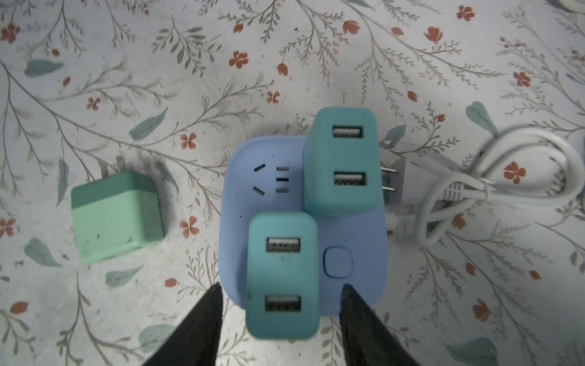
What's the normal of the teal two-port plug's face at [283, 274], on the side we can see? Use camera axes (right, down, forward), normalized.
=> [0.05, -0.22, -0.97]
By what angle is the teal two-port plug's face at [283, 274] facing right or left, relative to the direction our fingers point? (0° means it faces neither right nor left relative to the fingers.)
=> 1 deg left
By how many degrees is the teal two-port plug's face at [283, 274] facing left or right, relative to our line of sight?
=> 0 deg
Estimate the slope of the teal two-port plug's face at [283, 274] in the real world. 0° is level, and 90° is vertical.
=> 1 deg
